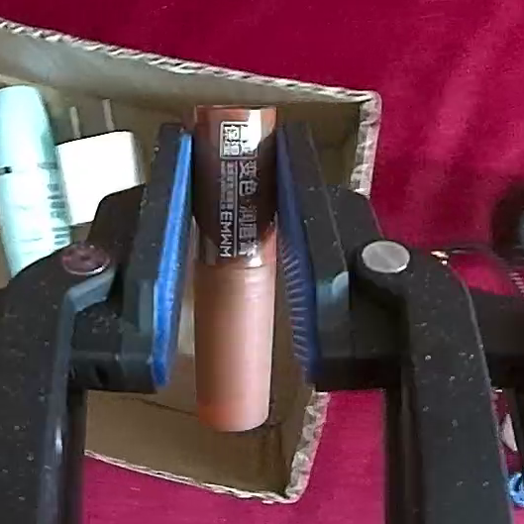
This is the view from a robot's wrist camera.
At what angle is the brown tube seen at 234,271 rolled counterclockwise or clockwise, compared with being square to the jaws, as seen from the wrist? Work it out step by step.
Ends: upper 232,106; lower 236,433
Axis, lower to upper (right, down, forward): (0.00, -0.89, -0.46)
Fingers: (-0.04, -0.66, 0.75)
Result: Counterclockwise by 1 degree
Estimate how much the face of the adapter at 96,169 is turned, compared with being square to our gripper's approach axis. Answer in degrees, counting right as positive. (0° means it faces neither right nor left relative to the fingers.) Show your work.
Normal (right, down, forward): (0.02, 0.16, -0.99)
Fingers: (-0.04, -0.66, 0.75)
Result: -2
